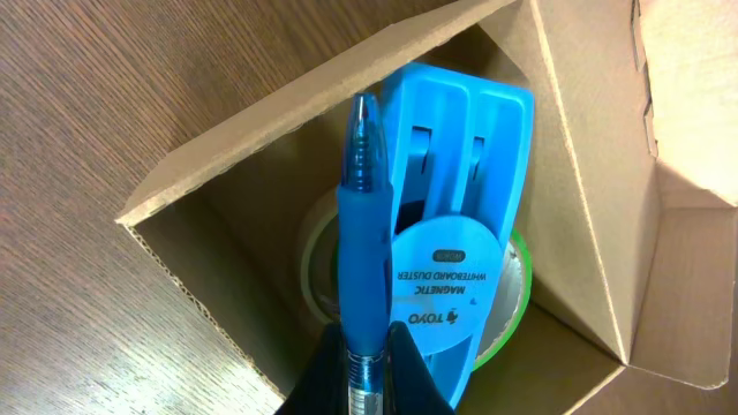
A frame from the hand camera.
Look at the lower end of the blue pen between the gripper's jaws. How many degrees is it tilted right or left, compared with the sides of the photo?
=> 0°
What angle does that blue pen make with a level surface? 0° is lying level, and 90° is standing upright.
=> 1°
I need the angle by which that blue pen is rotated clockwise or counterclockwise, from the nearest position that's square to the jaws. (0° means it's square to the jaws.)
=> counterclockwise by 1°
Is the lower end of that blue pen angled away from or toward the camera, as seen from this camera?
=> away from the camera
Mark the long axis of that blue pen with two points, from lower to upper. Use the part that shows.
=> (x=367, y=414) and (x=365, y=93)
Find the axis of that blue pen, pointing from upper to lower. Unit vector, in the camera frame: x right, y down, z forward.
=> x=0.00, y=0.95, z=0.32
